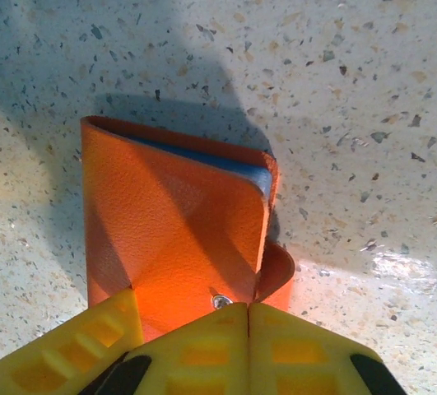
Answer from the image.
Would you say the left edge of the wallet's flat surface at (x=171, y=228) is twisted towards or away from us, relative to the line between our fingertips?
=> Away.
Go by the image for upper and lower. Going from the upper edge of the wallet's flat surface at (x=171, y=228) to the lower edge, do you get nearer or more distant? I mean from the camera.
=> More distant.
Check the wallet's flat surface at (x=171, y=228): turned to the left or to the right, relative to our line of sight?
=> Left.
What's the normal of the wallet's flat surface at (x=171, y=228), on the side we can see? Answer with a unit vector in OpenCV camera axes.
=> (-0.42, 0.33, -0.84)
